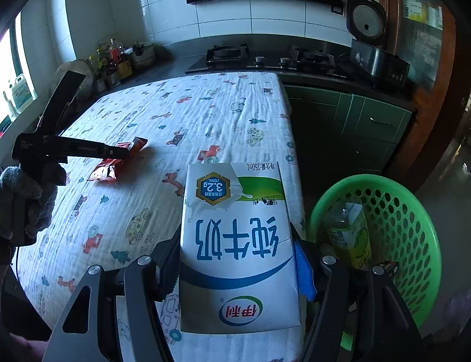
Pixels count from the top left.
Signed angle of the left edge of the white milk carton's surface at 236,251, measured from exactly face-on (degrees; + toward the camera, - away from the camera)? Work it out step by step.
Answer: Normal (right, down, forward): [-0.02, -0.55, -0.83]
Result: -1
